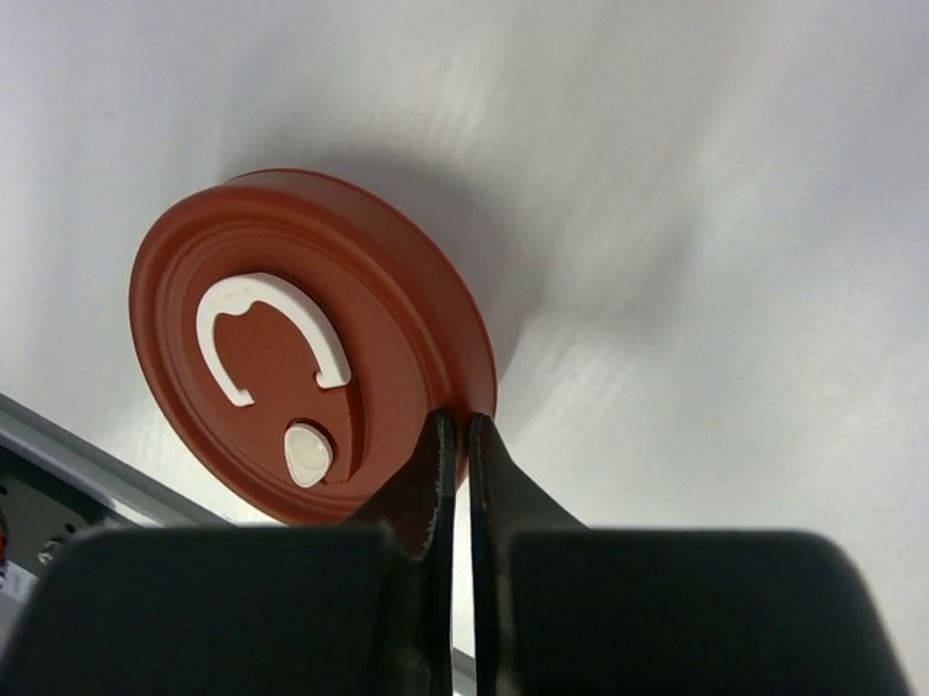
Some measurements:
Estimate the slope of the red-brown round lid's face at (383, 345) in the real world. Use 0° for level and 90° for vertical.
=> 6°
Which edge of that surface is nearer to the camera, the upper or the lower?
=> upper
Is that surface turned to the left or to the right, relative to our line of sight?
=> left
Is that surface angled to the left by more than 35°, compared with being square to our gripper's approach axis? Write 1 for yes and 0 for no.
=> 0
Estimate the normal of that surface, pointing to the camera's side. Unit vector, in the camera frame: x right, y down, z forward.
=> [-0.35, 0.42, -0.84]
